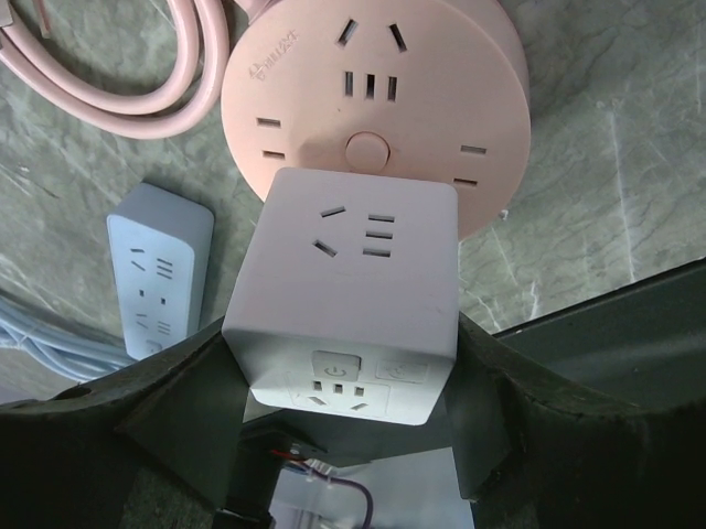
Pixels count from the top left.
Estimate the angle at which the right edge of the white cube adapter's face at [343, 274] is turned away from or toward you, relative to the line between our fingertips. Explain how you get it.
Normal (right, down, forward): x=0.00, y=-0.56, z=-0.83
Line between the fingertips: x=1.00, y=0.00, z=-0.03
Result: Away by 1°.

